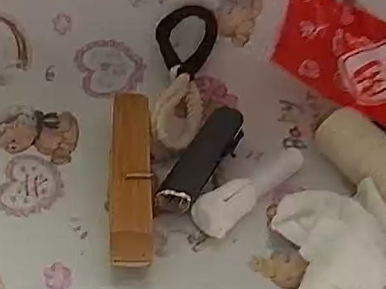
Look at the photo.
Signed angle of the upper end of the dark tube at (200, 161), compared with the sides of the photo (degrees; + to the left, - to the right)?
-34

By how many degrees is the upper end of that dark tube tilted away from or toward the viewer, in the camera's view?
37° away

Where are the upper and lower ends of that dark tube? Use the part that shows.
(235, 109) and (165, 213)

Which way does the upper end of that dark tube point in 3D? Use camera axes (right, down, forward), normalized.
(0.46, -0.64, 0.61)

